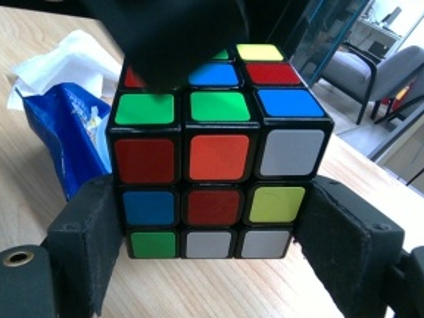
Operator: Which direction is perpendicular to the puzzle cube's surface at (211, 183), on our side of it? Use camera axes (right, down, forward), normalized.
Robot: x=0.11, y=0.53, z=-0.84
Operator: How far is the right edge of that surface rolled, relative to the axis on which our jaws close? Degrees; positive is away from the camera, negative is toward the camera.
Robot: 2
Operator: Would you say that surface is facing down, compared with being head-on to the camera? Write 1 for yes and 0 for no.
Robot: 1
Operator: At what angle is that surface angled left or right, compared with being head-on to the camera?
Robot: Right by 8 deg.
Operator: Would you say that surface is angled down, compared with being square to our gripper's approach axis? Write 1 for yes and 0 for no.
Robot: 1
